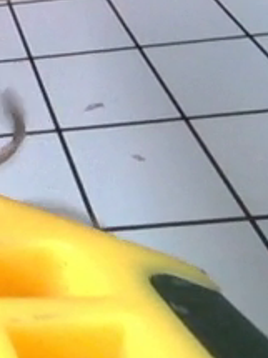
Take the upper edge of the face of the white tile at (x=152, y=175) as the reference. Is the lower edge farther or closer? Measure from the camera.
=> closer
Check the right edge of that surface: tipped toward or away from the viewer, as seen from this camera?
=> away from the viewer
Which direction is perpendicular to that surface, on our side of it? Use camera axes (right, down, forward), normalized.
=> x=0.10, y=-0.70, z=-0.70
